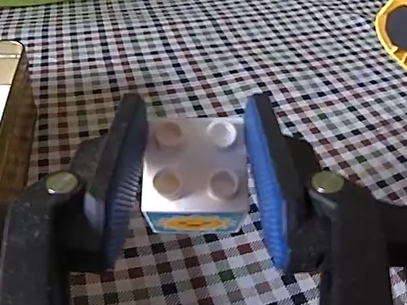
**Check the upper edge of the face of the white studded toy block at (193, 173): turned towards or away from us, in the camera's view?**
away from us

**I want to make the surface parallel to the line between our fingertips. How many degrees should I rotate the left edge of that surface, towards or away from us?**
turn it away from us by 5°

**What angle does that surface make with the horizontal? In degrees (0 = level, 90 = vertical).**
32°

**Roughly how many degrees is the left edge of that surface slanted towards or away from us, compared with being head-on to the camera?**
towards us by 5°

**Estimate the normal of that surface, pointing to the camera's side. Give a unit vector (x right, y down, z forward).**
[0.11, -0.25, -0.96]

